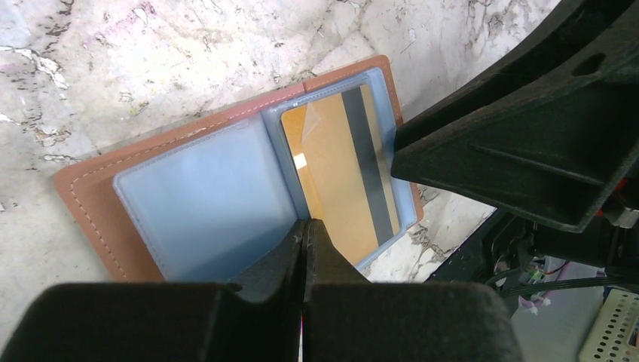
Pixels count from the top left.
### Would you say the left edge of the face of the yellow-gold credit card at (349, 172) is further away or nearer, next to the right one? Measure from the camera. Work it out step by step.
Normal (right, down, forward): x=0.61, y=0.06, z=-0.79
Result: nearer

